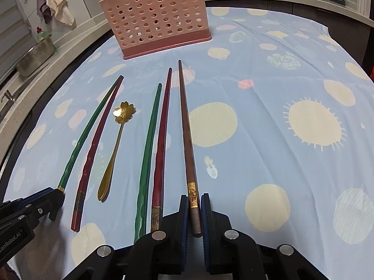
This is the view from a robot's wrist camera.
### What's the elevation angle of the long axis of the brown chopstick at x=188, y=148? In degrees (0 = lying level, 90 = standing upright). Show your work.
Ends: upper x=179, y=60; lower x=198, y=237
Axis, lower to upper (right, down, forward): (-0.08, -0.77, 0.63)
Up: (-0.22, -0.60, -0.77)
Result: 0 degrees

